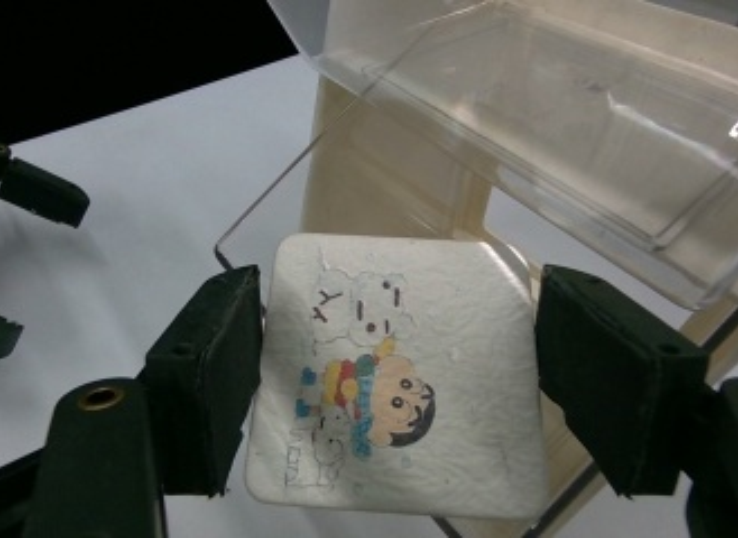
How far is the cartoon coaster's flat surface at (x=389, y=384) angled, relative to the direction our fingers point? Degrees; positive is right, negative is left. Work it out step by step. Normal (right, down, forward): (-0.02, -0.44, -0.90)
Fingers: (-0.03, -0.30, 0.95)
Result: -4
